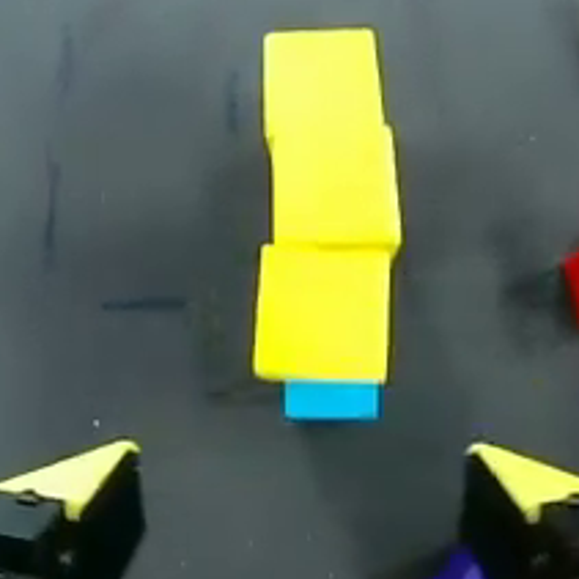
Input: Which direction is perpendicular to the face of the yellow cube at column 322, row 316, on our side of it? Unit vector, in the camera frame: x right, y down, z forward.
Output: (-0.05, -0.18, -0.98)
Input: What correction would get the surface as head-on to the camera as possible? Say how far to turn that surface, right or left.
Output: 0 degrees
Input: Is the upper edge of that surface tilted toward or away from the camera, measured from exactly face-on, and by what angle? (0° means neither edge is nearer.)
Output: 8 degrees away
